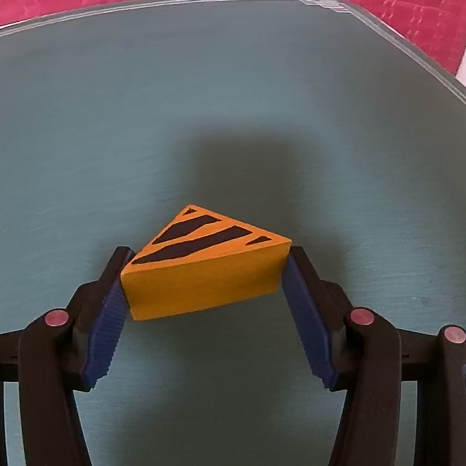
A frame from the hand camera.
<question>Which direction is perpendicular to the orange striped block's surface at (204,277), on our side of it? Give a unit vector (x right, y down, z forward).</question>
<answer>[0.26, 0.59, -0.77]</answer>
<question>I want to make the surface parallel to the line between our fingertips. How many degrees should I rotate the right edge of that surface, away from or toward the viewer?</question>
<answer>turn it 12° toward the viewer</answer>
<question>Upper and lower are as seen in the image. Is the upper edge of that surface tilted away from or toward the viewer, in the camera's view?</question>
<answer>toward</answer>
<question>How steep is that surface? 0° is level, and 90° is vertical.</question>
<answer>69°</answer>
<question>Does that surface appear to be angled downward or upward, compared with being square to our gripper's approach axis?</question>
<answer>down</answer>
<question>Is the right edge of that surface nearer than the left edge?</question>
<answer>no</answer>
